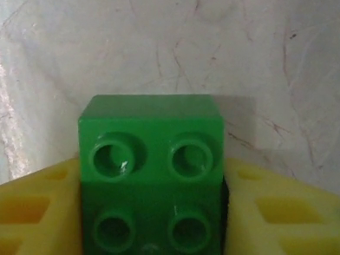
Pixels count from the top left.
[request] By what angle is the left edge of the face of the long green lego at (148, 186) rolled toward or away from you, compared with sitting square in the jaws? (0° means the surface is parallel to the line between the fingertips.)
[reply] 0°
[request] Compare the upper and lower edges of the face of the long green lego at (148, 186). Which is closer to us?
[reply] upper
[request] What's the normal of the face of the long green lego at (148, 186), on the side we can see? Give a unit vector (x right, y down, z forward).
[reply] (0.05, 0.33, -0.94)
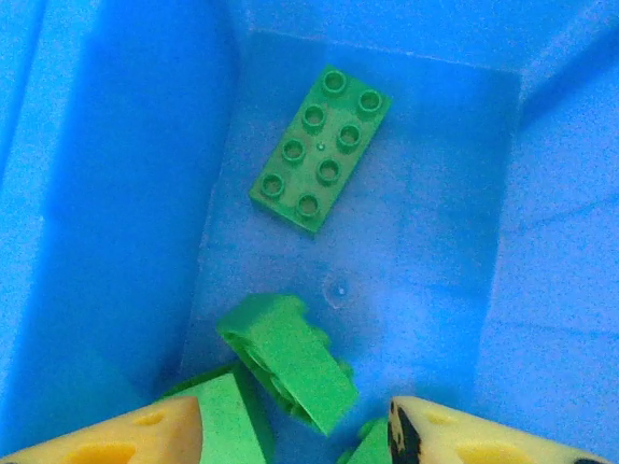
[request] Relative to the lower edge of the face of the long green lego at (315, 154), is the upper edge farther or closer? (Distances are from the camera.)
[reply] farther
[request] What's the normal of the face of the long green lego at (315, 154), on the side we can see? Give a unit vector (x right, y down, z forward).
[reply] (0.04, -0.13, -0.99)
